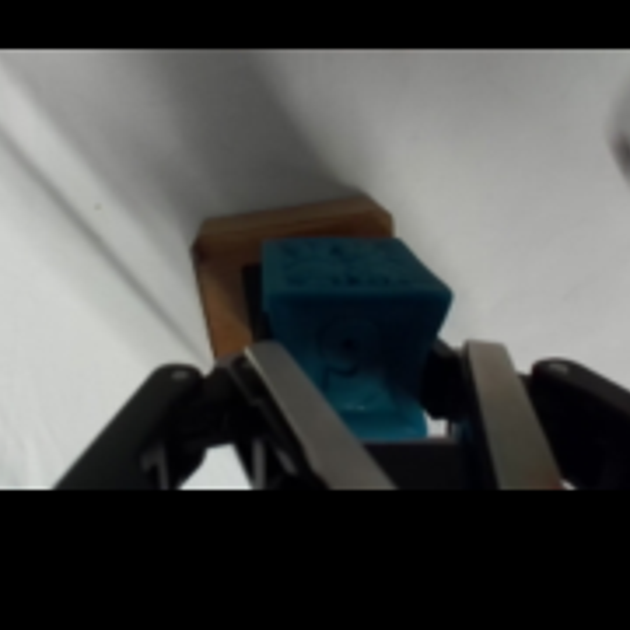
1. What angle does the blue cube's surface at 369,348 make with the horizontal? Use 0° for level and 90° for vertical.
5°.
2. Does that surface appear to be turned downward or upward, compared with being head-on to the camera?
Down.
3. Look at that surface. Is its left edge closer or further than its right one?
Closer.
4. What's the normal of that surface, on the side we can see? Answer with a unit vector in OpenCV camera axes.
x=0.09, y=0.36, z=-0.93
